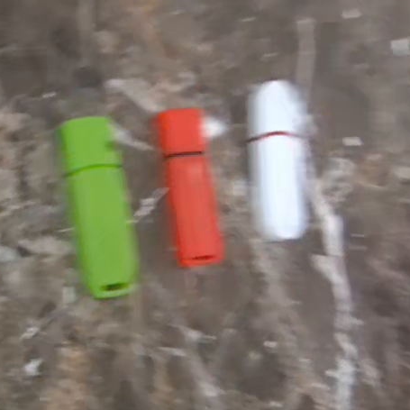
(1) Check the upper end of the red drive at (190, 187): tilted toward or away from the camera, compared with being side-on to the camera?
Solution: Away from the camera.
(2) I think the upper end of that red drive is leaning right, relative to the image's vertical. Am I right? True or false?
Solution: False.
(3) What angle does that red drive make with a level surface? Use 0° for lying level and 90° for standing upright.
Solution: 1°.
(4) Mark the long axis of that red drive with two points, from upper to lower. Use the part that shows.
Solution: (178, 107) and (201, 266)
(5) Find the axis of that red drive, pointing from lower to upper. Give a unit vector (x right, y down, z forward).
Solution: [-0.17, -0.98, 0.13]
